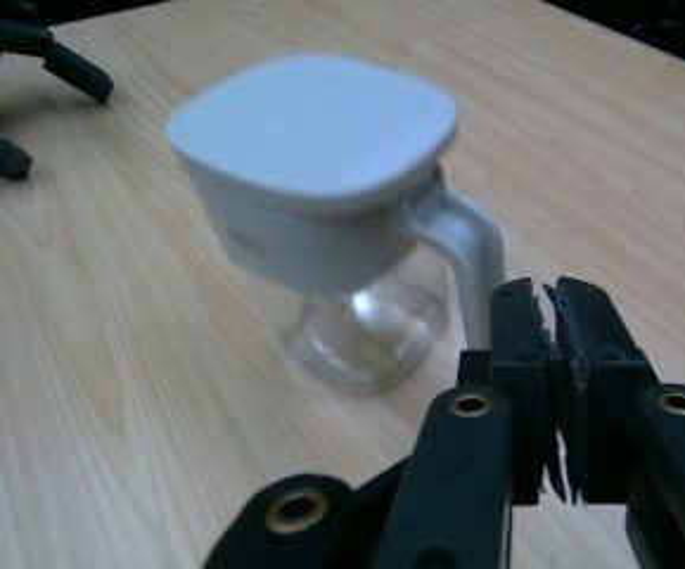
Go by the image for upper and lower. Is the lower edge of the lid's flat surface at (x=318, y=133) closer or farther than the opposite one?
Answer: Closer.
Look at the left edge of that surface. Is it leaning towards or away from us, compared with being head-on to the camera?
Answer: Away from us.
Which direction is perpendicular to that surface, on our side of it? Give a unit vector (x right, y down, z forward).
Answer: (-0.16, -0.66, -0.74)
